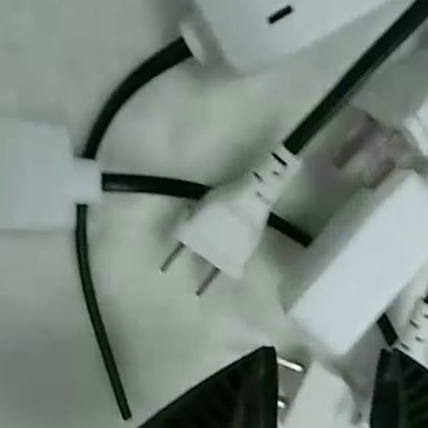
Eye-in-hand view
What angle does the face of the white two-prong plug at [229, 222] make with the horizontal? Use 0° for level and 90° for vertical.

5 degrees

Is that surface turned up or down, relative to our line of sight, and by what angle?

down by 17 degrees

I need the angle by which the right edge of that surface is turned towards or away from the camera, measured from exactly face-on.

towards the camera by 5 degrees

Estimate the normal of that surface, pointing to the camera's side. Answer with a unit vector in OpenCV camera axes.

(-0.11, 0.28, -0.95)

